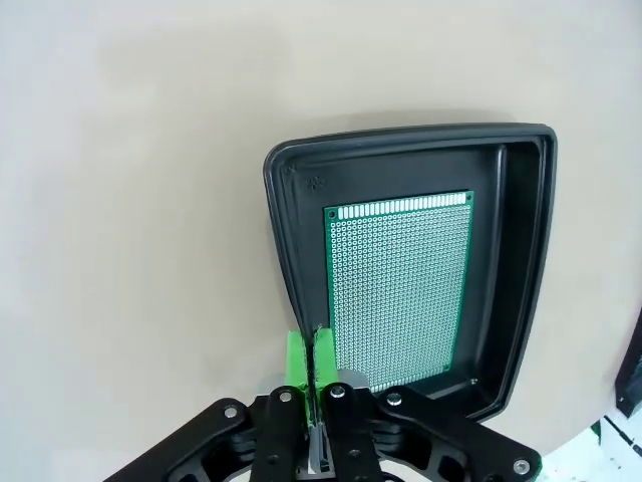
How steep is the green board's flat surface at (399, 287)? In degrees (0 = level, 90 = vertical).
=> 1°.
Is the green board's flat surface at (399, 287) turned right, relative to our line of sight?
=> Yes.
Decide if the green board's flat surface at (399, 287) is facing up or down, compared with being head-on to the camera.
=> Down.
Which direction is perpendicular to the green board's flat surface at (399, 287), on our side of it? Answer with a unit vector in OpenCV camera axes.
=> (0.20, 0.36, -0.91)
